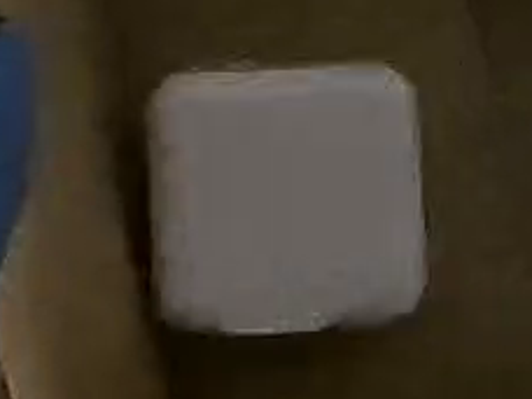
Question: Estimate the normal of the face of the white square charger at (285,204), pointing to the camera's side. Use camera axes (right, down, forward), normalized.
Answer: [-0.03, 0.05, -1.00]

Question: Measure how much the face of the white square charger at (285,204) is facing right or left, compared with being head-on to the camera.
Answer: left by 1°

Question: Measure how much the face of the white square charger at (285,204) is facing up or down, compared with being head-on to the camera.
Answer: down by 3°

